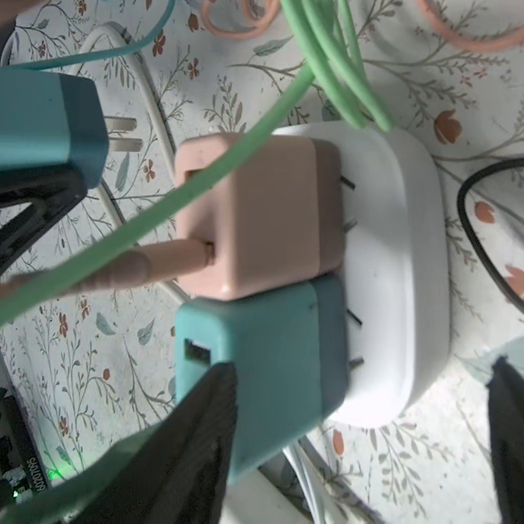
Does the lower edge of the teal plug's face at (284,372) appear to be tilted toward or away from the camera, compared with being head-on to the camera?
Away.

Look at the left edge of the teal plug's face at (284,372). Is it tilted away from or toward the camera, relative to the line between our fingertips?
Toward.

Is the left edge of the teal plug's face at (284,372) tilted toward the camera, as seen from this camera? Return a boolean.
True

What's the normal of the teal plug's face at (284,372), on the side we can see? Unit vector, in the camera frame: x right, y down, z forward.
[0.65, 0.09, -0.76]

